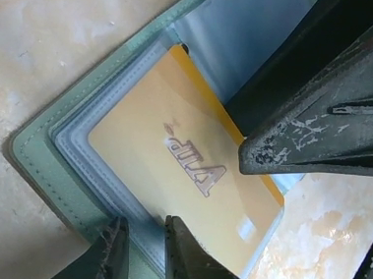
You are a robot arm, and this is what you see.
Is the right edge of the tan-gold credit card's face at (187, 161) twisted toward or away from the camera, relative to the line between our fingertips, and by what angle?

32° away from the camera.

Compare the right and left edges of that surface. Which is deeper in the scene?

The right edge.

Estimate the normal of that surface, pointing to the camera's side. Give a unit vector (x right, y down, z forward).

[0.61, -0.08, -0.79]

